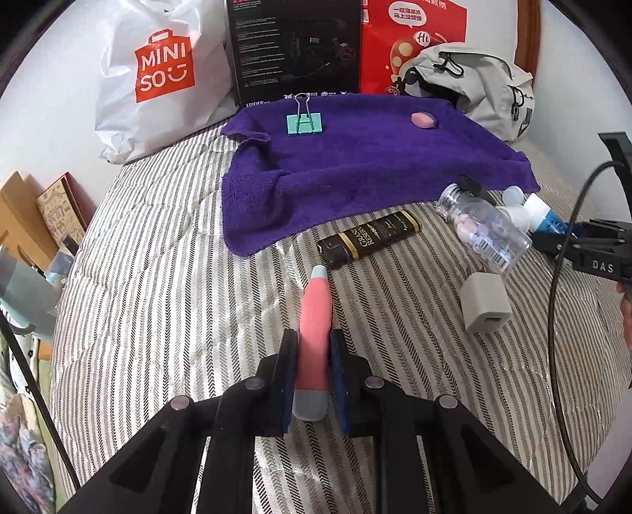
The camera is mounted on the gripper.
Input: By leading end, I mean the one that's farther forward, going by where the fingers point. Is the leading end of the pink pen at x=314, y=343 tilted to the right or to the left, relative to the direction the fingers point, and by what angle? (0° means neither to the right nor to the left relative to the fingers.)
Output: right by 4 deg
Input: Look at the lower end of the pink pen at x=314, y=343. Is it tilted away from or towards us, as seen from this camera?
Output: towards
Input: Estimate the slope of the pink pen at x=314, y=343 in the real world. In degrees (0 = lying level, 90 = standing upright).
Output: 5 deg
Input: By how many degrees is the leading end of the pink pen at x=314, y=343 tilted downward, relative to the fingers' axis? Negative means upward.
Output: -37
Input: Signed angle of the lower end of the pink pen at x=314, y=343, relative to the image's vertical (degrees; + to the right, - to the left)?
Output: -4
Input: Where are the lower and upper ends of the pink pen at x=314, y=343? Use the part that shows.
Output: x=309, y=420 and x=318, y=265
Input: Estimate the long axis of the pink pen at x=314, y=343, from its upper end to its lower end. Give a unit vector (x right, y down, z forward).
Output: (-0.05, 0.74, -0.67)
